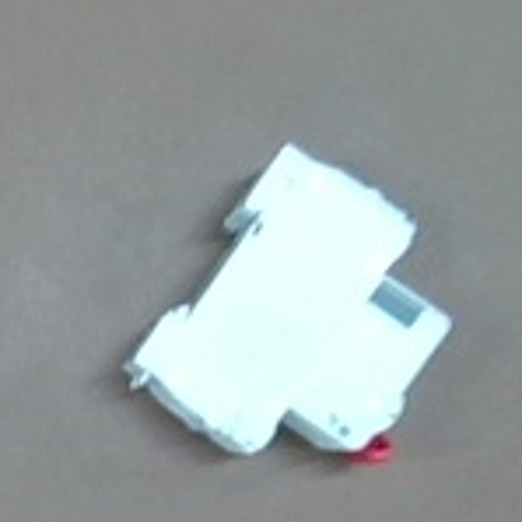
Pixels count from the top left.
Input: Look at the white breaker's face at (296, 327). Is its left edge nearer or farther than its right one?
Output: Nearer
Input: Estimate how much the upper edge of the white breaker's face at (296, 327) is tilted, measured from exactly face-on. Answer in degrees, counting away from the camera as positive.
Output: 4
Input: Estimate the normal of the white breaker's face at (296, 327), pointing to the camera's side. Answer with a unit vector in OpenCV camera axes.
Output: (0.17, -0.11, -0.98)
